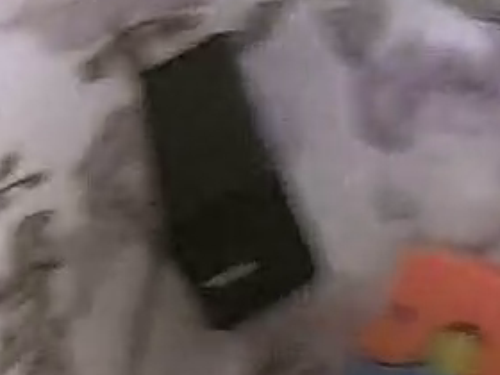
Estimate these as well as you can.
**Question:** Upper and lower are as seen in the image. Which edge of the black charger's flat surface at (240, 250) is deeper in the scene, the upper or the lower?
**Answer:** Lower

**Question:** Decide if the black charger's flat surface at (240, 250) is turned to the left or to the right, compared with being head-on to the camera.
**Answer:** Right

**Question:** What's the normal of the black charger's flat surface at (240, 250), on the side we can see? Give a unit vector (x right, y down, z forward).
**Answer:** x=0.24, y=0.69, z=-0.68

